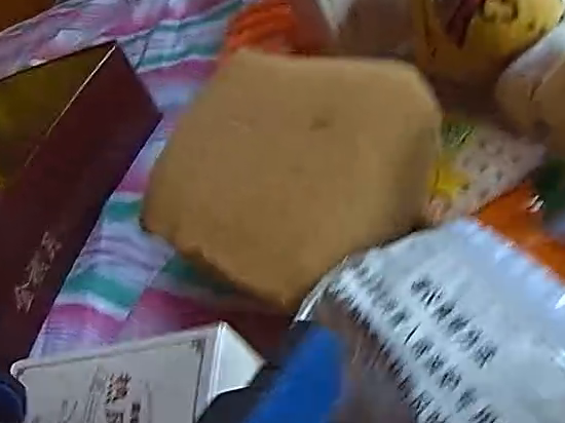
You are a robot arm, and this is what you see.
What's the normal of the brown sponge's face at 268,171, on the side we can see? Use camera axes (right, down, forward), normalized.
(-0.40, -0.44, -0.80)
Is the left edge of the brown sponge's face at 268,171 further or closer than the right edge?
further
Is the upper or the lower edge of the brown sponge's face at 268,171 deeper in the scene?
the upper edge
